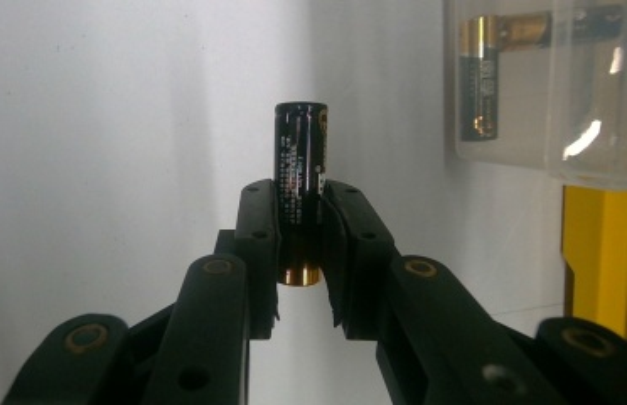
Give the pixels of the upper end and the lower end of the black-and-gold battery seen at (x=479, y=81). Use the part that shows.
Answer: (x=482, y=16) and (x=477, y=141)
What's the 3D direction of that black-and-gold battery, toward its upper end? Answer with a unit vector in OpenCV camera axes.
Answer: (-0.04, -0.98, -0.19)
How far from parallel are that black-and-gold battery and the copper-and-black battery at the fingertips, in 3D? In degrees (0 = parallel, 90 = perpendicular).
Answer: 3°
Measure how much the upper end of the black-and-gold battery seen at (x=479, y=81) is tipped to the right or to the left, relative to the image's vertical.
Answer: right by 2°
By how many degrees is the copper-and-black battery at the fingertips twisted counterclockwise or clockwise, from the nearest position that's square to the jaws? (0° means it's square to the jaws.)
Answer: CCW by 1°
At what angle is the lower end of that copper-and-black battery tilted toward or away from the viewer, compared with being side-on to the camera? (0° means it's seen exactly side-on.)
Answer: away by 10°
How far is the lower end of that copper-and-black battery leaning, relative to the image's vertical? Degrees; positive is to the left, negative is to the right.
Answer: 0
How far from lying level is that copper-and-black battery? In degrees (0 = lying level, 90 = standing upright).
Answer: 0°
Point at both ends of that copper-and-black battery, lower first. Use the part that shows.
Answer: (x=299, y=284) and (x=300, y=103)
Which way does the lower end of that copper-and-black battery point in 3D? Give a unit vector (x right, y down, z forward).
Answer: (-0.01, 0.98, 0.19)
